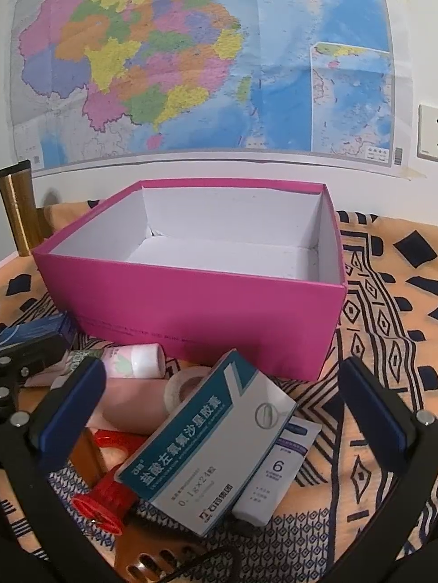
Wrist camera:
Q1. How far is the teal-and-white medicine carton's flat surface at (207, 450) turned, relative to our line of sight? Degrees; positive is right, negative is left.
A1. 19

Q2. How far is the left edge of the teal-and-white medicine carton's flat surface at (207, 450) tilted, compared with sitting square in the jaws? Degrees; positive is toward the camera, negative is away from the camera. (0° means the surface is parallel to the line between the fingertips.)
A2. 21

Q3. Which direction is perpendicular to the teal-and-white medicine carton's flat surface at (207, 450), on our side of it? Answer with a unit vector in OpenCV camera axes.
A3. x=0.36, y=-0.49, z=-0.80

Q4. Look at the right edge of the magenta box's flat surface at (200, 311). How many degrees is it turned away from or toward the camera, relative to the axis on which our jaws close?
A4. 16° toward the camera.

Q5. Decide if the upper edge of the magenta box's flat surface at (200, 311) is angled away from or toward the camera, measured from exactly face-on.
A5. Toward the camera.

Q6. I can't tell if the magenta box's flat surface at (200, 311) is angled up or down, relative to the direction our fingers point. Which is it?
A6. Down.

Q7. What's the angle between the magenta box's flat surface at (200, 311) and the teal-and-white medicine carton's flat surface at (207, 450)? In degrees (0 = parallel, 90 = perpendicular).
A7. 78°.

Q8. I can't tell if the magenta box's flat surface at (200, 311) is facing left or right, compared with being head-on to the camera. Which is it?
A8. Left.

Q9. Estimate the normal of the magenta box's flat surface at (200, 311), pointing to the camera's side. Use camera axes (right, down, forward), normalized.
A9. x=-0.27, y=0.60, z=-0.75

